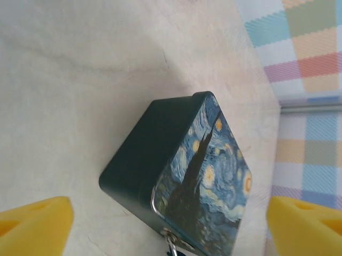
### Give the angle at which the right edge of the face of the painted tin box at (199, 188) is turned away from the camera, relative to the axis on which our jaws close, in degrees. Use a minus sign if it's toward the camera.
49

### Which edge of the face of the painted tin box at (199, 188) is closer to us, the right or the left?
The left edge.

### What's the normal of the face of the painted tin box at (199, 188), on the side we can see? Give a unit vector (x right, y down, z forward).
(0.76, 0.00, -0.65)

